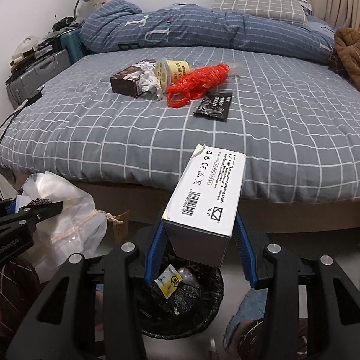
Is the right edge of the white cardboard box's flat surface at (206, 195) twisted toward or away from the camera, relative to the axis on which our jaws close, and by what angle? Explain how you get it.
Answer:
Normal (right, down, forward): (-0.07, -0.64, -0.76)
Line between the fingertips: (0.99, 0.01, -0.12)
Result: Away by 1 degree
